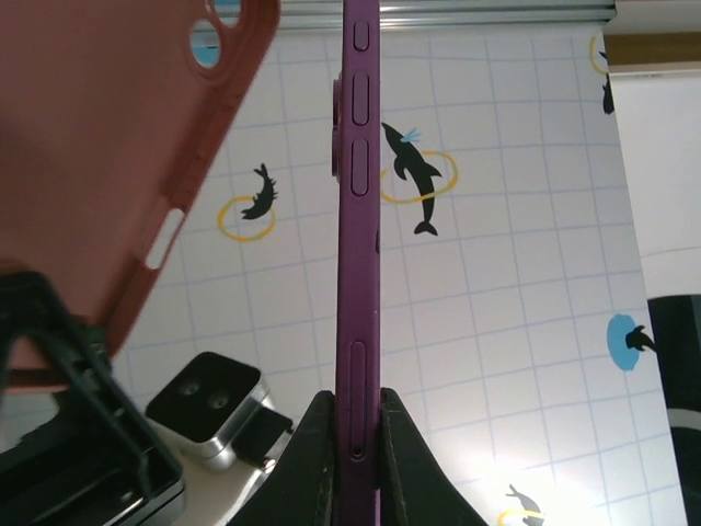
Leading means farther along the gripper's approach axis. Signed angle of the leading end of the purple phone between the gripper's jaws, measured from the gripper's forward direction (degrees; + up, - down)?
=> 55
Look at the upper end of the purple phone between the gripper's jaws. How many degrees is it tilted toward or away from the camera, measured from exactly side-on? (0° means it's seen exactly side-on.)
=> Away by 10°.
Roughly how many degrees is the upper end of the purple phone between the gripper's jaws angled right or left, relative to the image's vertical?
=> 0°.
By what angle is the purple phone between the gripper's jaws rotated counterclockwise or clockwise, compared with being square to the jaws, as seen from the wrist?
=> Clockwise by 1°.
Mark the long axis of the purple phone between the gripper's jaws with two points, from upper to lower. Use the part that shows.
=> (359, 0) and (357, 525)
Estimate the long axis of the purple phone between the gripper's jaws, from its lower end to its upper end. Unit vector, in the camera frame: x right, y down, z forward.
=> (0.01, -0.99, 0.13)
